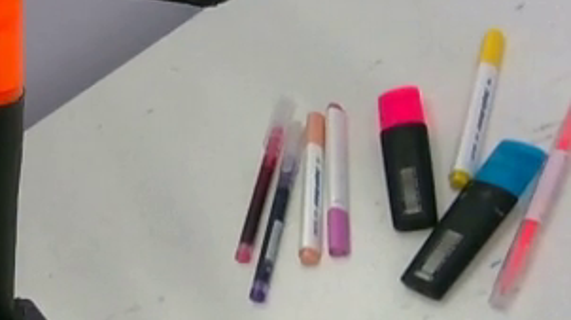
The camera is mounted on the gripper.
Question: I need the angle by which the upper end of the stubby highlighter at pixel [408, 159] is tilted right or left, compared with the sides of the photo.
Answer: 8° left

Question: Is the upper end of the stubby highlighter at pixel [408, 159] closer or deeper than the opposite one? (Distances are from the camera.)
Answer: deeper

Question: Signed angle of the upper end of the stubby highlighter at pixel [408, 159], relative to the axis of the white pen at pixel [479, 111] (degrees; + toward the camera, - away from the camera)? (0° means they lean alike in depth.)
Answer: 1

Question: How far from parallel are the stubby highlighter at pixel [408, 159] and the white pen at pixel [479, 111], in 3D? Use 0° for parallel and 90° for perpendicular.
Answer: 17°

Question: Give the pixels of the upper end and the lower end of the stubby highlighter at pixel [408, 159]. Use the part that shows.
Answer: [398, 88] and [417, 231]

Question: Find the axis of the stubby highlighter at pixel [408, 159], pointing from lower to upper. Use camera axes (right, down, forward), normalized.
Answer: (-0.03, -0.81, 0.58)

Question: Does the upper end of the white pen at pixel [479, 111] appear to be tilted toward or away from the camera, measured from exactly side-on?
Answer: away

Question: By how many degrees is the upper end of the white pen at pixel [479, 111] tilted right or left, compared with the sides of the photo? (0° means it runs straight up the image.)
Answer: 13° right

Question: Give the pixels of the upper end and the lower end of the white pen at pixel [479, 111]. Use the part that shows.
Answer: [499, 29] and [460, 191]

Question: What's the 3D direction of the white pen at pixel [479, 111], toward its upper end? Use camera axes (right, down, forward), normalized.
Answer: (0.26, -0.79, 0.56)

